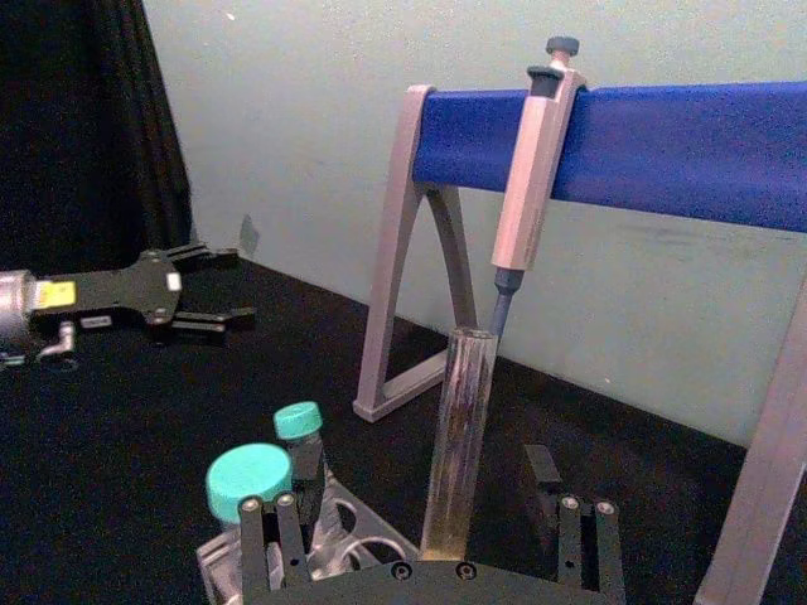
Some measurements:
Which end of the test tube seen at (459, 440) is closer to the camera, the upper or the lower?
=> Upper
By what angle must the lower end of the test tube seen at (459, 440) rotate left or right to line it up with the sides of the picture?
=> Turn it right by 9°
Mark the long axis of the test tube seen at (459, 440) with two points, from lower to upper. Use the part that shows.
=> (440, 563) and (475, 329)
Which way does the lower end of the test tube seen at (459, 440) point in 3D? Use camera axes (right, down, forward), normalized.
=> x=-0.11, y=0.97, z=0.20
